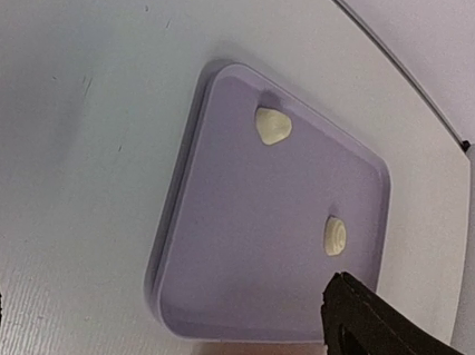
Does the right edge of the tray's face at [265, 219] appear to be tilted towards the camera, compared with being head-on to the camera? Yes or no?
No.
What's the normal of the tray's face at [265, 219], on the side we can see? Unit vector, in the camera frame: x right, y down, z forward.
[0.67, -0.04, -0.74]
